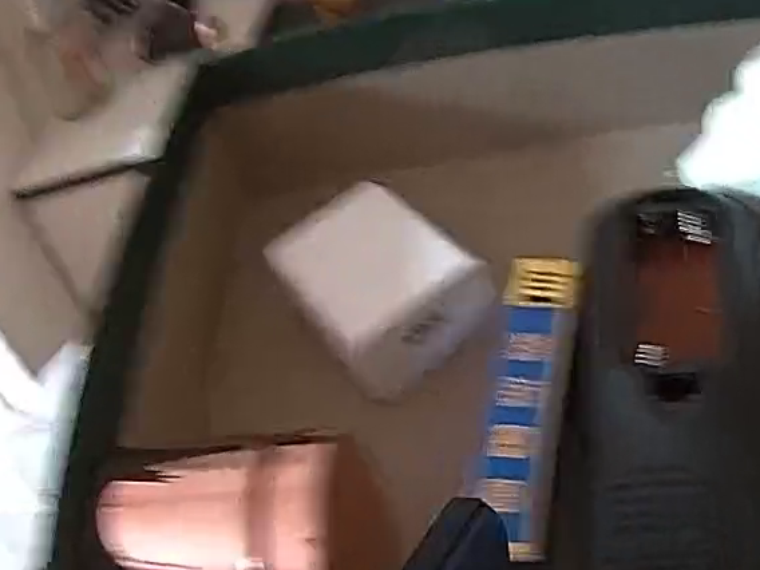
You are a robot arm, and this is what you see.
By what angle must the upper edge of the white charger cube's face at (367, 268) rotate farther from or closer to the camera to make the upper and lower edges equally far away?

turn it closer to the camera by 45°

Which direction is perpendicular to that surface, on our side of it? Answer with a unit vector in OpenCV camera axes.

x=-0.28, y=-0.66, z=-0.70

